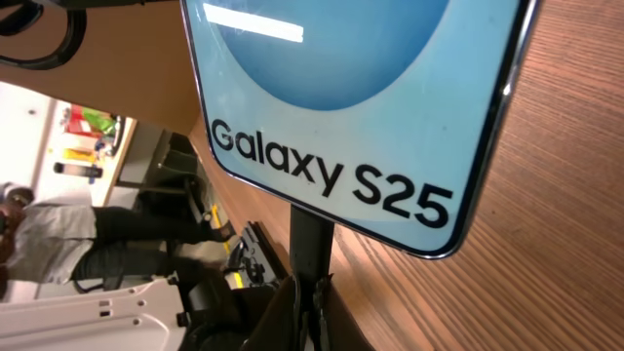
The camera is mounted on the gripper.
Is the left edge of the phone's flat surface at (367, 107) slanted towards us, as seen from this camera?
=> No
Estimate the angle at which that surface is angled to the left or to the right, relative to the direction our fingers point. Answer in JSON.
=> {"direction": "left", "degrees": 36}
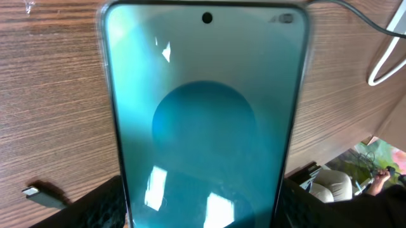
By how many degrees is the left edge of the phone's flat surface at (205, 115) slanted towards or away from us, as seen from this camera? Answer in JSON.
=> {"direction": "towards", "degrees": 2}
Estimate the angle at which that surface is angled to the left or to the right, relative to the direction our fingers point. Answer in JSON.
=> {"direction": "right", "degrees": 2}
